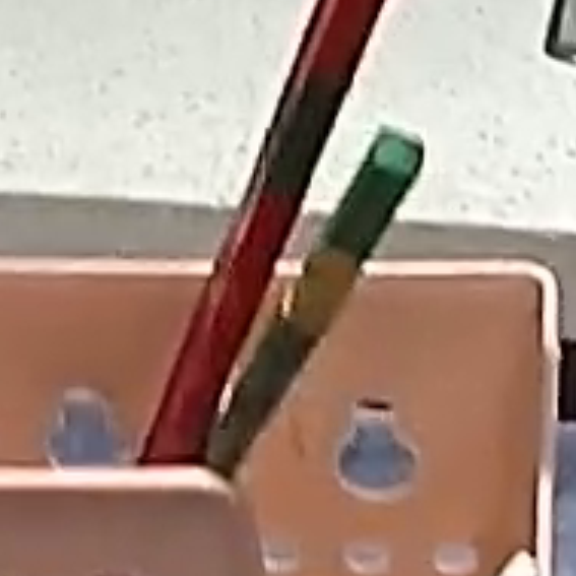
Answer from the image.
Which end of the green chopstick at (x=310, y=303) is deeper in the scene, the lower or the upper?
the lower end
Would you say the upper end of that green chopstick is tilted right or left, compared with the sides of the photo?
right
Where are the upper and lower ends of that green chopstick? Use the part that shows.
(x=411, y=136) and (x=210, y=470)
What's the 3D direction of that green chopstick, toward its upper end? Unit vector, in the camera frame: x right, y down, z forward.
(0.32, -0.55, -0.78)
